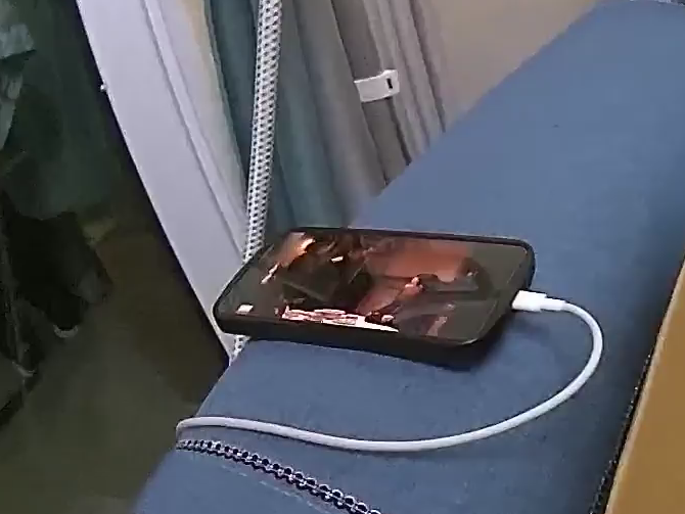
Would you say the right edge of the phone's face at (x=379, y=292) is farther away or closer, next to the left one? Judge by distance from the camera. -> closer
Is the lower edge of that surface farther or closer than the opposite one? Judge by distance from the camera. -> closer
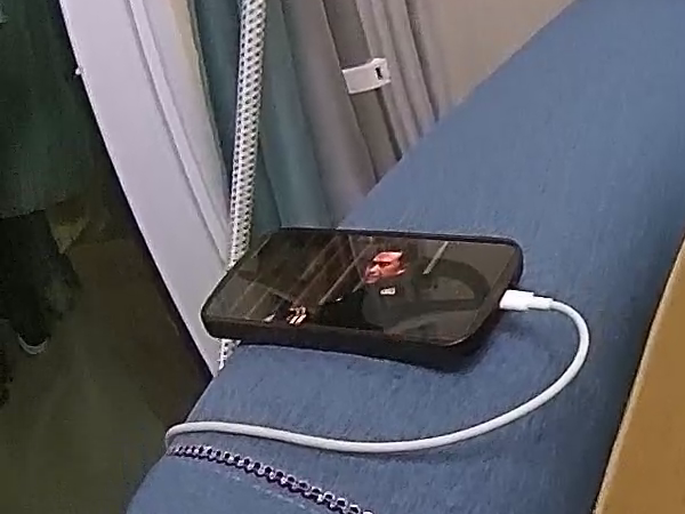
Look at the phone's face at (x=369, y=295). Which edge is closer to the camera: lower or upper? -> the lower edge
